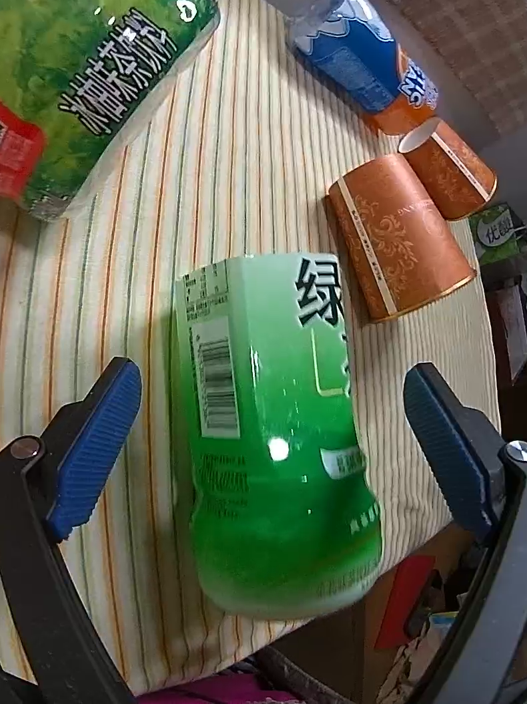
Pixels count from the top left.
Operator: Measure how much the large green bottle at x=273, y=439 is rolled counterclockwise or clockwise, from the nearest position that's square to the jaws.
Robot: 8 deg CCW
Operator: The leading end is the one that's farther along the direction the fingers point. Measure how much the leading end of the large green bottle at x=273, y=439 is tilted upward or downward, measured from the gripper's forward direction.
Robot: 53 deg up
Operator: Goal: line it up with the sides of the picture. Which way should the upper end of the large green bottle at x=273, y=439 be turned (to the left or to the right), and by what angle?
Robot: turn it 7 deg right
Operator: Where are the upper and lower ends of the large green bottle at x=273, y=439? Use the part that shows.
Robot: x=253, y=255 and x=295, y=618
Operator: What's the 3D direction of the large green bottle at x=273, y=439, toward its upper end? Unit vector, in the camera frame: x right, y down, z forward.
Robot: (-0.11, -0.98, 0.14)
